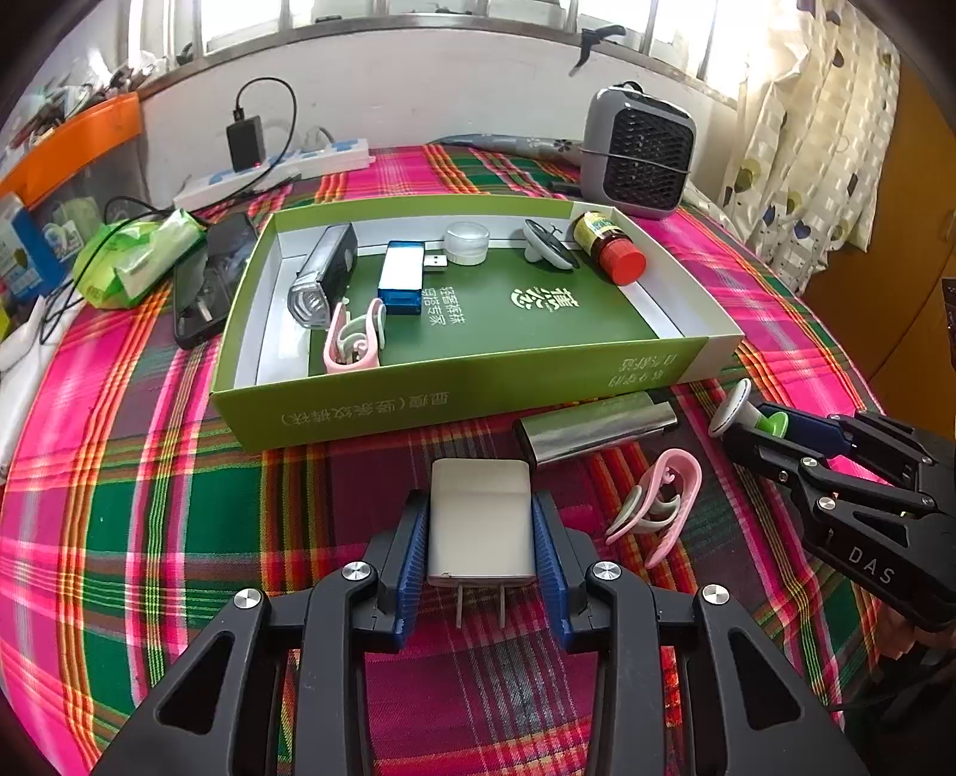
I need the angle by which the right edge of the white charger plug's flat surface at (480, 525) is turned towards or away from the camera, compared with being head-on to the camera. 4 deg away from the camera
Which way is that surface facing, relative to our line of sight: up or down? up
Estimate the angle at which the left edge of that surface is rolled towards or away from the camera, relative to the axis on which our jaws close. 3 deg towards the camera
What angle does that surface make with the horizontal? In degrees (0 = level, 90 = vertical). 5 deg
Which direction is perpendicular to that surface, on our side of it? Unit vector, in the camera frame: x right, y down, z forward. x=0.07, y=-0.56, z=-0.82
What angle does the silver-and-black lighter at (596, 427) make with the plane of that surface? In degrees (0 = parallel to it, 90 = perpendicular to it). 3 deg
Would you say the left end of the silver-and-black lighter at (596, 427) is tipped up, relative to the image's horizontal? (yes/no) no
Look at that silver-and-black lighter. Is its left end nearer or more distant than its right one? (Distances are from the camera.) nearer
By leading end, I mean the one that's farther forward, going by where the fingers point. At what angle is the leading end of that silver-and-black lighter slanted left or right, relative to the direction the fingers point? 74 deg right
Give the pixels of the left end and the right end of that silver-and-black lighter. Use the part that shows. (518, 446) and (673, 406)
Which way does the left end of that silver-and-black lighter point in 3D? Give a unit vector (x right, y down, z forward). x=-0.95, y=0.18, z=-0.26
